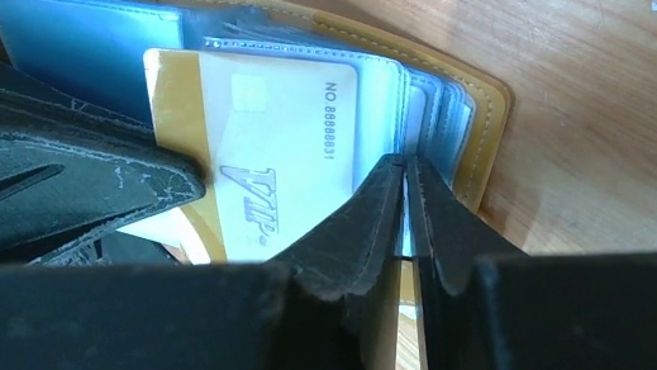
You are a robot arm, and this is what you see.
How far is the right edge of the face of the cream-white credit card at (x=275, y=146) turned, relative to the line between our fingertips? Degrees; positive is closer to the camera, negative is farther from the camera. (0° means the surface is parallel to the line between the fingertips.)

-3

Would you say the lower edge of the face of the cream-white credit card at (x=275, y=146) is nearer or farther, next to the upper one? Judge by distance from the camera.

farther

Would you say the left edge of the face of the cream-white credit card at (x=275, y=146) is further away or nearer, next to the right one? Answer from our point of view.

further away

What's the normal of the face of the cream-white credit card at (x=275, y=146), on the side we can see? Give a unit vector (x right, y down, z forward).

[-0.09, 0.61, -0.79]

